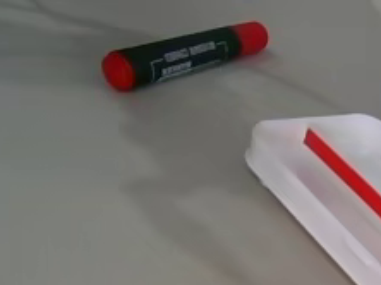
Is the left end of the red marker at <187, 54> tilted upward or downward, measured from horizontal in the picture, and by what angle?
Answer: downward by 16°
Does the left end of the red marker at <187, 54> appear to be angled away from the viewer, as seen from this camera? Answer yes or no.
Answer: no
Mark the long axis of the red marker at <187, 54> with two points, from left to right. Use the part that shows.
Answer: <105, 78> and <267, 31>
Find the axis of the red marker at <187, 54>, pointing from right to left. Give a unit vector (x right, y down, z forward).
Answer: (-0.68, 0.31, -0.67)
